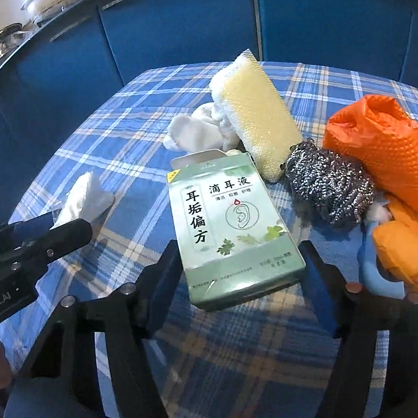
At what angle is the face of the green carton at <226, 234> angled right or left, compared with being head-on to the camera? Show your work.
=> Normal (right, down, forward): x=-0.17, y=-0.55, z=-0.82
Result: left by 7°
